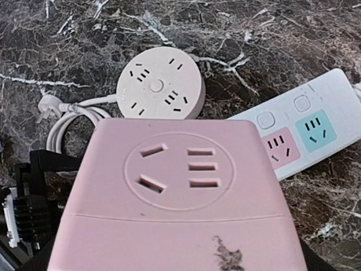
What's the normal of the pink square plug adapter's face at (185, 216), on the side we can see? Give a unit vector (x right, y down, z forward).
(0.04, -0.78, -0.62)
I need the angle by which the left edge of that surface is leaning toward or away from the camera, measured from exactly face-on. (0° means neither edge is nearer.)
toward by 3°
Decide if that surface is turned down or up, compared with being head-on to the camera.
up
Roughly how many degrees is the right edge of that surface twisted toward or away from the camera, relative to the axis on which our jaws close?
away by 2°
